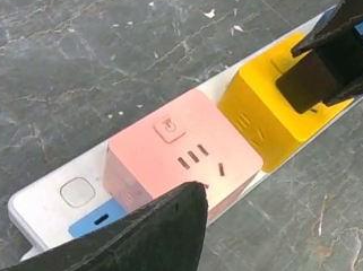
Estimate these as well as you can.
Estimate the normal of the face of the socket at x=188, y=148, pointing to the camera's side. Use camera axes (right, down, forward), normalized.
(0.17, -0.39, -0.91)
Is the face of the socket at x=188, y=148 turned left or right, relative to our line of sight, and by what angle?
11 deg right.
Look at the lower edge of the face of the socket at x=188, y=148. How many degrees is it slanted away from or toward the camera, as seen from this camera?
22 deg toward.
